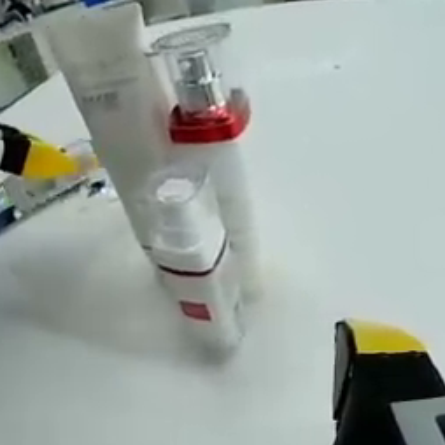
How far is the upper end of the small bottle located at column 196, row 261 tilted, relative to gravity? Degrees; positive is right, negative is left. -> 1
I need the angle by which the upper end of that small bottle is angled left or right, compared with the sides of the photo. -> left by 16°
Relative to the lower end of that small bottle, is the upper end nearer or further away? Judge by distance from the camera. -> nearer
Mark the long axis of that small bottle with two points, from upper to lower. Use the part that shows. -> column 169, row 168 and column 222, row 354
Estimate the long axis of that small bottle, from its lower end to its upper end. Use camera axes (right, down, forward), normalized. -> x=-0.18, y=-0.80, z=-0.58
